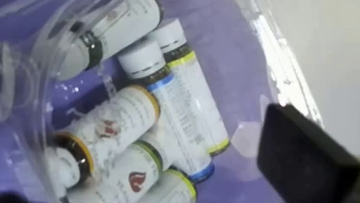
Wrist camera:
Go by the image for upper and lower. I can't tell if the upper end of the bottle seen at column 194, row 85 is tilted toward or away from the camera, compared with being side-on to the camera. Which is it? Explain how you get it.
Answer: Ends: upper column 165, row 22; lower column 225, row 151
Axis, lower to upper (right, down, forward): (-0.38, -0.85, -0.36)
Result: toward the camera
